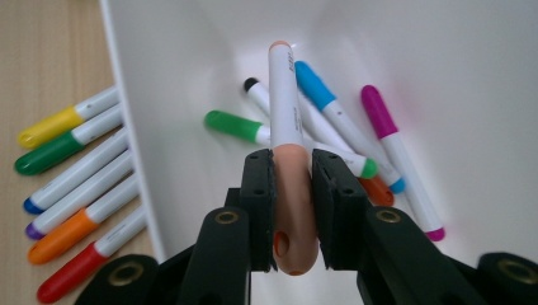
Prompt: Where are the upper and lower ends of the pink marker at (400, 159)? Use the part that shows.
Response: (365, 86) and (438, 240)

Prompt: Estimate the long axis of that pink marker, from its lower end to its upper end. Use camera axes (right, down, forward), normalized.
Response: x=-0.38, y=-0.91, z=0.14

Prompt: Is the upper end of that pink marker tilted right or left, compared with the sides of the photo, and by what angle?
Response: left by 26°

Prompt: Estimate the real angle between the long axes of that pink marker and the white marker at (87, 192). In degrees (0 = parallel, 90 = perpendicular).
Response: 72°

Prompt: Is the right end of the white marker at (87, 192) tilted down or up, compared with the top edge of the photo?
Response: up

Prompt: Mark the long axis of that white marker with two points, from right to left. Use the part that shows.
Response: (135, 157) and (27, 235)

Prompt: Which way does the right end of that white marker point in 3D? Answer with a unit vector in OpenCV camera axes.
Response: x=0.76, y=-0.62, z=0.20

